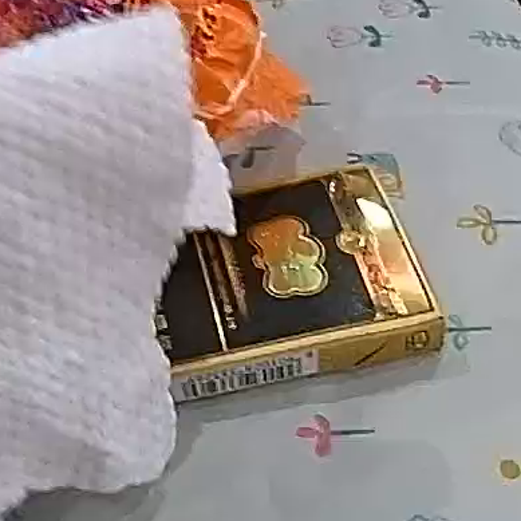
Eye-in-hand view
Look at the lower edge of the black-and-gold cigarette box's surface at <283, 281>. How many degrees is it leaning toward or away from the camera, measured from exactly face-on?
39 degrees toward.

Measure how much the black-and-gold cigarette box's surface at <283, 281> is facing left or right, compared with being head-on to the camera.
4 degrees left.

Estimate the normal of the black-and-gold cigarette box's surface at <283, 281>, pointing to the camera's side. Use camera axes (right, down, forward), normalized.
(-0.08, -0.64, -0.76)

